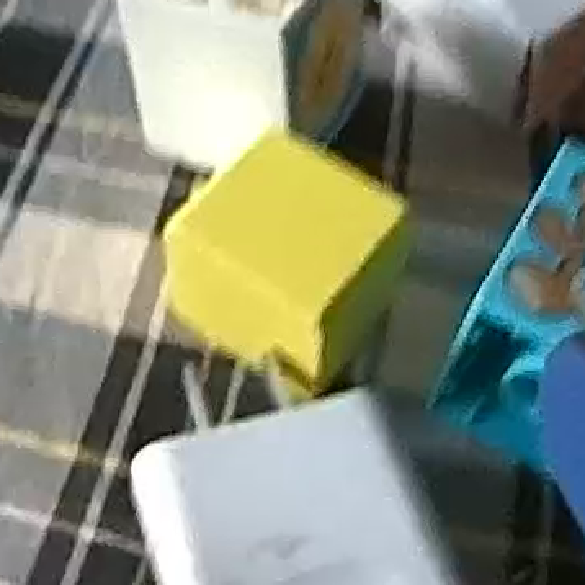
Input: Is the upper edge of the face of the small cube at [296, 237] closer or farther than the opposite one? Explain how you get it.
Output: Normal (right, down, forward): [0.01, -0.46, -0.89]
Result: farther
